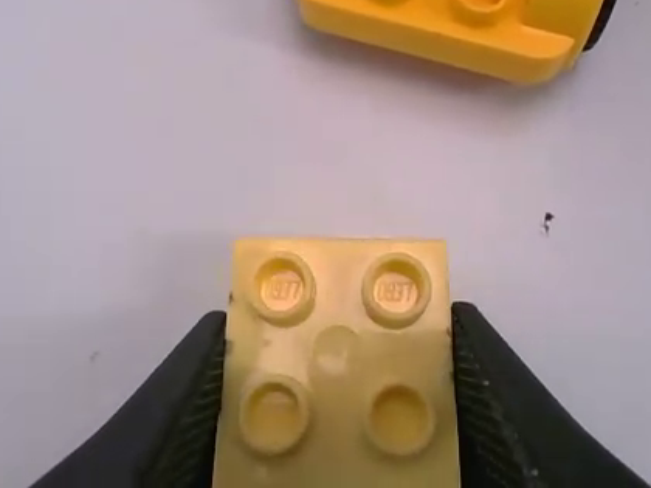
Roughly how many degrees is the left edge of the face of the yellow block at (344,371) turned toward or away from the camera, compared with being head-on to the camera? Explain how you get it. Normal (right, down, forward): (-0.05, -0.23, -0.97)
Result: away by 1°
